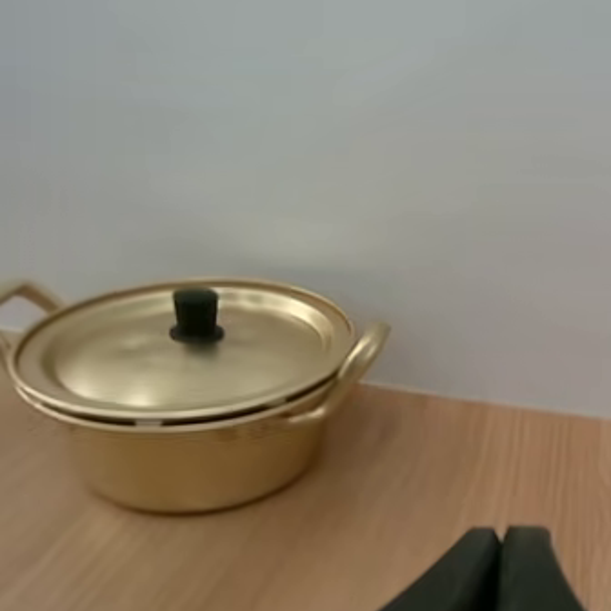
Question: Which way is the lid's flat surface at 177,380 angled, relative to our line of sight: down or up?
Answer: Up

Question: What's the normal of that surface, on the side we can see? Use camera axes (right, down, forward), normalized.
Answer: [-0.04, -0.91, -0.41]

